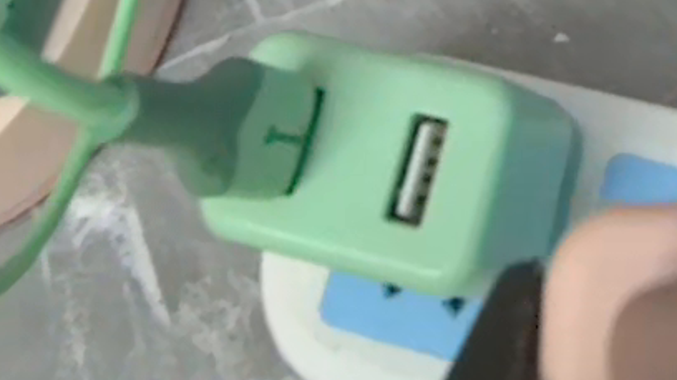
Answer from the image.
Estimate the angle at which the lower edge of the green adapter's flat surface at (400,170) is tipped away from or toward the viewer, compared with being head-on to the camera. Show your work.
Normal (right, down, forward): [-0.32, -0.07, -0.95]
Result: toward by 5°
